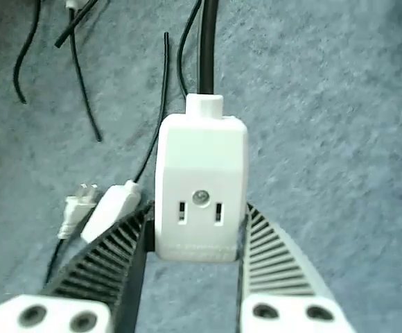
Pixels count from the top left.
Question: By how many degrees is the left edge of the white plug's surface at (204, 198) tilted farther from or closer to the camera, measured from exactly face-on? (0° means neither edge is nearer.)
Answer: 0 degrees

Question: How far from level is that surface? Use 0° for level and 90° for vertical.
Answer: 21 degrees

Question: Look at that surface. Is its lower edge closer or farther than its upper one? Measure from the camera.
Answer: farther

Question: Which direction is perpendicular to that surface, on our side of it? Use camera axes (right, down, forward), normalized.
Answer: x=0.00, y=0.14, z=-0.99

